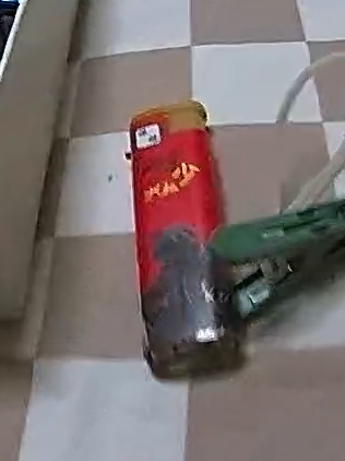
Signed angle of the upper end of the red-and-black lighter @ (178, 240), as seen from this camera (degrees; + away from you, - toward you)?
36
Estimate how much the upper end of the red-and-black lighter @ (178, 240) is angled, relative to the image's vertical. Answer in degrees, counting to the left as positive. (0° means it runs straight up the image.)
5
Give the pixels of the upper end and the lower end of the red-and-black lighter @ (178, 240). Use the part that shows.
(167, 103) and (191, 376)
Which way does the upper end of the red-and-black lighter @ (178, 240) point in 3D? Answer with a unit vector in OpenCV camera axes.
(-0.07, -0.82, 0.57)
